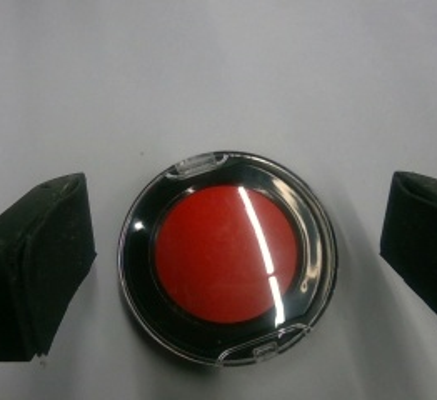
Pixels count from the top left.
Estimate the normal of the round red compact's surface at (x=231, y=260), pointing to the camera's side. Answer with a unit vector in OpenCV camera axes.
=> (-0.01, -0.37, -0.93)
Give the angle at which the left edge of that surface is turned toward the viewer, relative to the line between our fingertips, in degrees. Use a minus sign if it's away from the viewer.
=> -2
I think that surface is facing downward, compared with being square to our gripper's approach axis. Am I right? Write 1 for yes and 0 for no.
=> 0
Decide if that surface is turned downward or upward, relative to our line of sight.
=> Upward.
